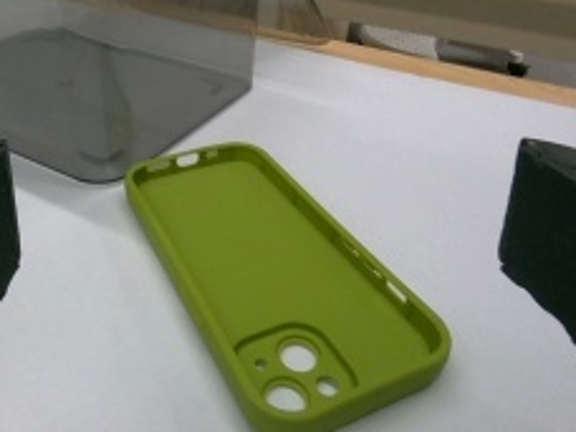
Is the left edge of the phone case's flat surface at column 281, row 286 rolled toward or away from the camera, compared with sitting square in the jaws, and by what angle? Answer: 0 degrees
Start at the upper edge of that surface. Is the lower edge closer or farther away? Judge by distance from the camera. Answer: closer
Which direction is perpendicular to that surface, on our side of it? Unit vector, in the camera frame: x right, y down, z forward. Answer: [0.08, -0.79, -0.60]
